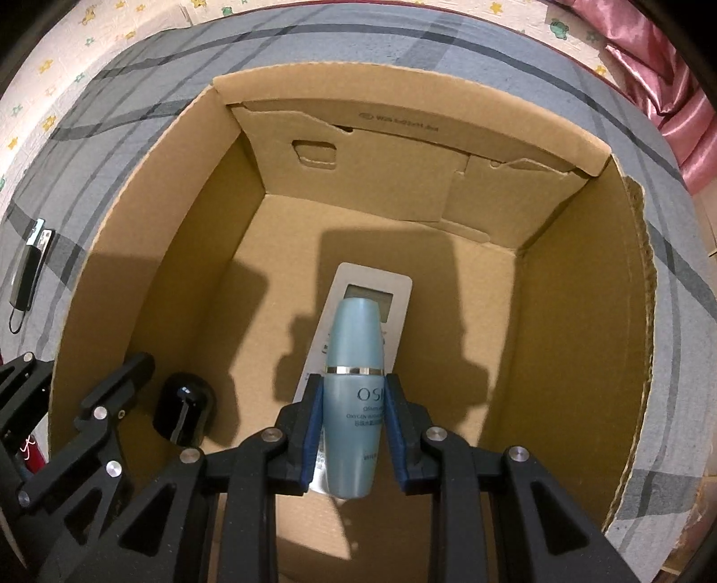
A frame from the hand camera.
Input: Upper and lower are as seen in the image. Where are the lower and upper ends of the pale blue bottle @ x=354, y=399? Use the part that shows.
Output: x=348, y=499 and x=360, y=297
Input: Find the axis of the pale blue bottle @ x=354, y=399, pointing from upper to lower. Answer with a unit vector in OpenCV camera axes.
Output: [-0.05, 0.95, -0.31]
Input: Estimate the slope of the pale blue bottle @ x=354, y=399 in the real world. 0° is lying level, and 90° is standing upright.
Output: 1°
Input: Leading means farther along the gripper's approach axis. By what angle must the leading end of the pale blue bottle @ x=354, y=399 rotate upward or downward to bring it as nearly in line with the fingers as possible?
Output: turn it 61° down
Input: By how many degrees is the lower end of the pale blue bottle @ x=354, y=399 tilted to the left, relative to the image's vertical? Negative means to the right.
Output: 3
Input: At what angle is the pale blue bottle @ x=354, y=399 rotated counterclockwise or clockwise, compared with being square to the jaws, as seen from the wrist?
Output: 4° CW
